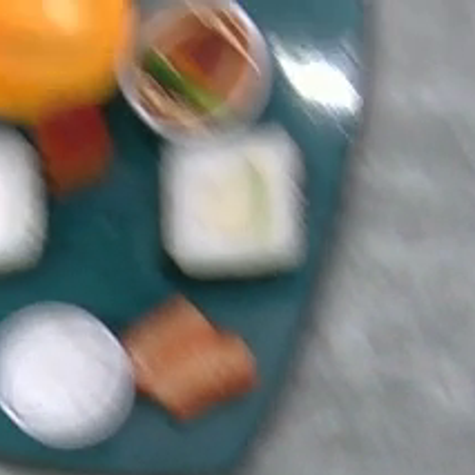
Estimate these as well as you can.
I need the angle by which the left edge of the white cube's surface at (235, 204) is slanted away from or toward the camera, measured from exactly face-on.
12 degrees toward
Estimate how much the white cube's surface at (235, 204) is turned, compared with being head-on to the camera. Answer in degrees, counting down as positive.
-14
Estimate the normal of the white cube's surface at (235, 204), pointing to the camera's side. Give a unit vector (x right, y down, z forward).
[0.21, -0.21, -0.95]
